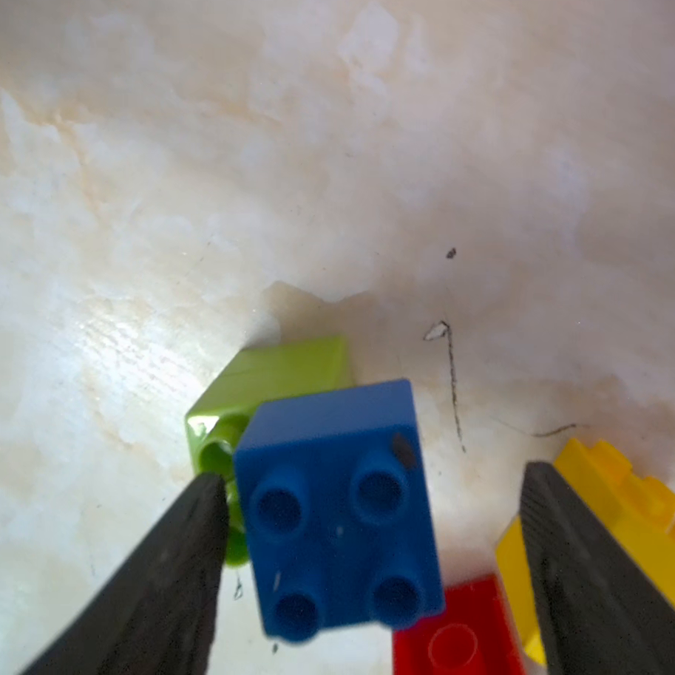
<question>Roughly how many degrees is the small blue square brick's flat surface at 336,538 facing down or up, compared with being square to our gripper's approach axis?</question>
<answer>up by 30°</answer>
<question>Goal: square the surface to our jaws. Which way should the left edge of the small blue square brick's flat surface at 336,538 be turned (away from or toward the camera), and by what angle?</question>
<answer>turn it toward the camera by 1°</answer>
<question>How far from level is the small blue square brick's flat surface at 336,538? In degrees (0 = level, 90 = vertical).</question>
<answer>6°</answer>
